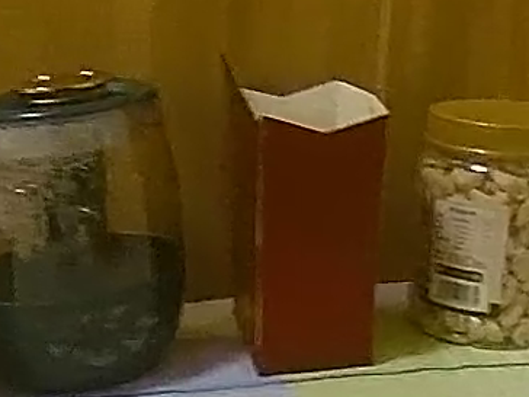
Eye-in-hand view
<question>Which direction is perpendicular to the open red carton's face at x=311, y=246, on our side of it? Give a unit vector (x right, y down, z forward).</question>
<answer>x=0.16, y=0.24, z=-0.96</answer>
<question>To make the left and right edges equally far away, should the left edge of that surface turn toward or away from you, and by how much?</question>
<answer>turn it 12 deg away from me</answer>
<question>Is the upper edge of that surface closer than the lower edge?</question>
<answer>yes</answer>
